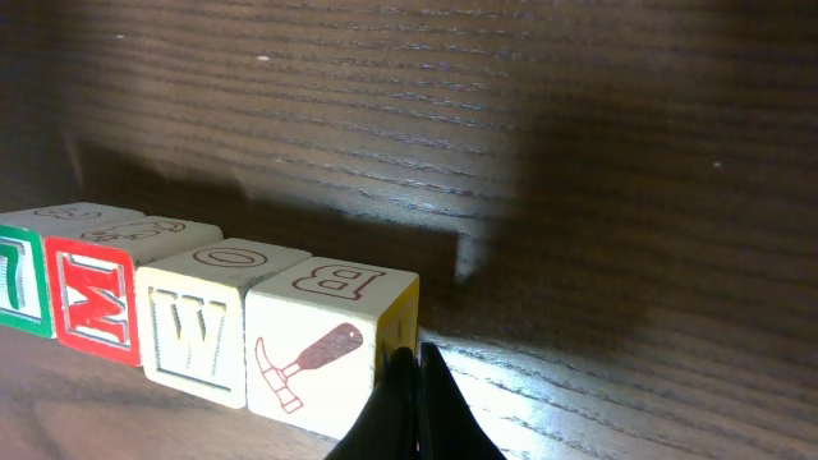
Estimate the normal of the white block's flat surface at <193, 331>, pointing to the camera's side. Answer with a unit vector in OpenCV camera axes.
x=-0.30, y=0.18, z=-0.94
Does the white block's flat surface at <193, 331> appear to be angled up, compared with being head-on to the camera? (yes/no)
No.
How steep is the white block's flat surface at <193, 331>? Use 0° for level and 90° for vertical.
1°.
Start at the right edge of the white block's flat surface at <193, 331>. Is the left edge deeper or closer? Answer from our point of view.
Deeper.
